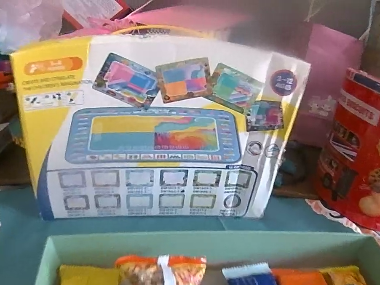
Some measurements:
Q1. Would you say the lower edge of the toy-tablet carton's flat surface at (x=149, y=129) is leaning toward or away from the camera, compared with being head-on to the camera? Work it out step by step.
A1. Normal (right, down, forward): [0.13, 0.46, -0.88]
Result: Away.

